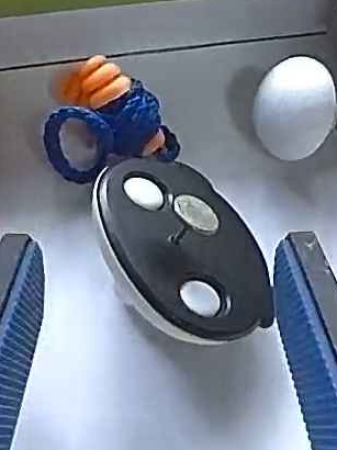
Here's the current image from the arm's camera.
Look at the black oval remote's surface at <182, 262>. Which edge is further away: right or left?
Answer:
the right edge
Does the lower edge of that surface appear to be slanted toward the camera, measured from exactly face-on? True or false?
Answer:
true
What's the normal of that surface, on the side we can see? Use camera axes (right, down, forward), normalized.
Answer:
x=0.48, y=-0.56, z=-0.68
